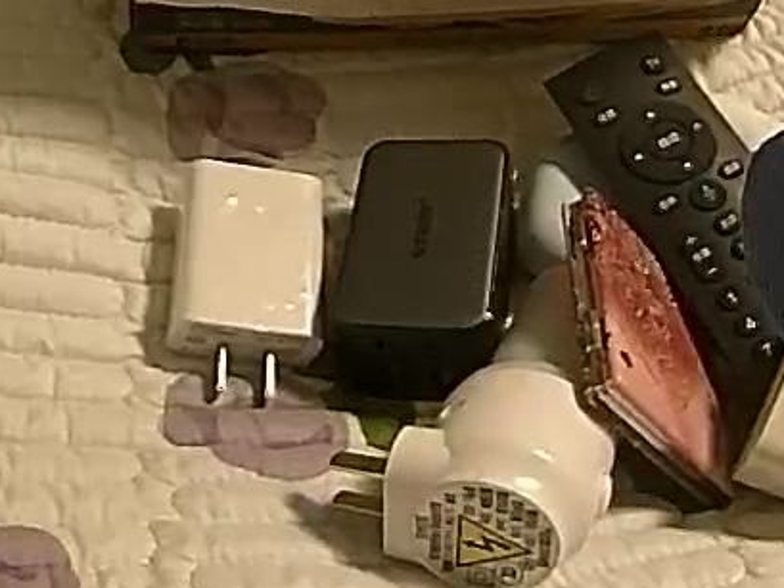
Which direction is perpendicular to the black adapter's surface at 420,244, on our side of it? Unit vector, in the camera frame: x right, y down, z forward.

[-0.12, -0.54, -0.83]

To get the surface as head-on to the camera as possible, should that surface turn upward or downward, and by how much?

turn it 35° downward

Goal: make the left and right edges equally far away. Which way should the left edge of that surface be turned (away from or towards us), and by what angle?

turn it 7° towards us

